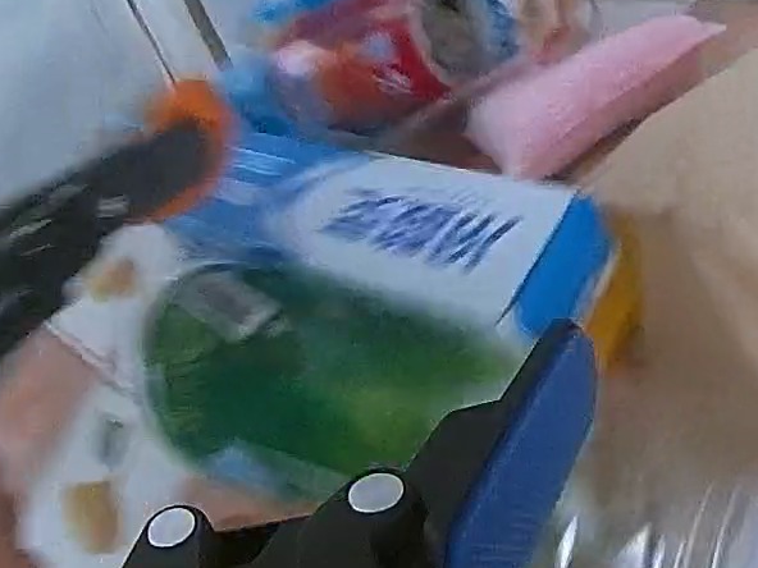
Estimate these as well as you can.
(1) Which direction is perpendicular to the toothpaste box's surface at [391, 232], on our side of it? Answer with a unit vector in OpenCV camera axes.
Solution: [-0.45, -0.61, -0.65]
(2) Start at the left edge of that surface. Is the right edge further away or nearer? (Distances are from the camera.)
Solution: nearer
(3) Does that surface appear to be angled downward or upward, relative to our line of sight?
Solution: upward
